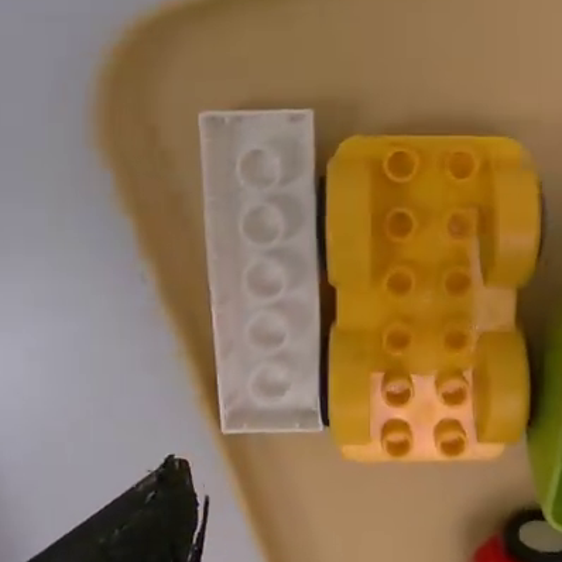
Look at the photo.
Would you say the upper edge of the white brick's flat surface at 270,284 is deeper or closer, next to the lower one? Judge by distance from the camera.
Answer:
closer
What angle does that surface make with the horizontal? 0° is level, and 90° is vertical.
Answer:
4 degrees
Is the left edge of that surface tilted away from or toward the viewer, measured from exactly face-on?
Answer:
away
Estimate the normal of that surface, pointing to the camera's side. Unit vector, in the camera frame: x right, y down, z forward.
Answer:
x=-0.22, y=0.17, z=-0.96
